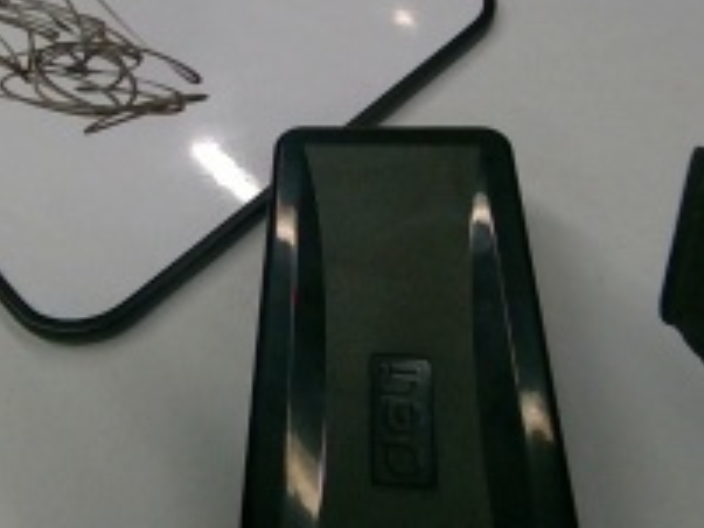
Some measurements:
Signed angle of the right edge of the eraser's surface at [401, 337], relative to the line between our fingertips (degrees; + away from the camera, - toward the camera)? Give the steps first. Normal (right, down, forward): [0.01, -0.52, -0.86]
Line between the fingertips: [0.98, -0.01, 0.18]
Result: -8
